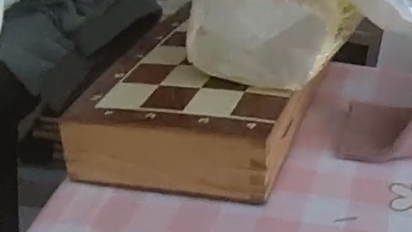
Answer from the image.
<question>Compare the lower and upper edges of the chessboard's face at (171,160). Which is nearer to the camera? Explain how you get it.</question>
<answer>Normal (right, down, forward): (-0.36, 0.39, -0.85)
Result: the upper edge</answer>
